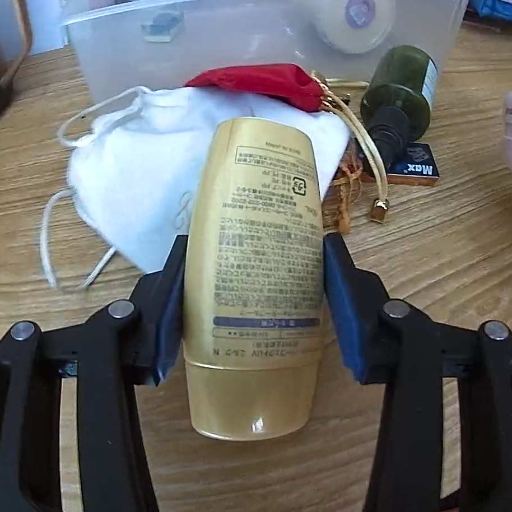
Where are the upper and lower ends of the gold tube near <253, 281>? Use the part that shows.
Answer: <264, 118> and <242, 441>
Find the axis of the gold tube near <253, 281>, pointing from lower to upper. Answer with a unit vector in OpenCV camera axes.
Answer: [0.06, -0.99, 0.10]
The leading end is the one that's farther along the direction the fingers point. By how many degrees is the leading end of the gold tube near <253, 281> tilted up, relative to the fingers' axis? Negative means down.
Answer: 52
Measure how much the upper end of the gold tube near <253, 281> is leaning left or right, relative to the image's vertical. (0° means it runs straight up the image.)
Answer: 4 degrees right.
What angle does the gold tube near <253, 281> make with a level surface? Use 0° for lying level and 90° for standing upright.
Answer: 21 degrees.
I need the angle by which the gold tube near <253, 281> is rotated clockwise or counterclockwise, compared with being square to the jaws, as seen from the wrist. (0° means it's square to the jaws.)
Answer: 4 degrees clockwise.
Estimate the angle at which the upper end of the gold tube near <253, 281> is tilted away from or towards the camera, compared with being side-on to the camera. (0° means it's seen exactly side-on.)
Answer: 2 degrees away.
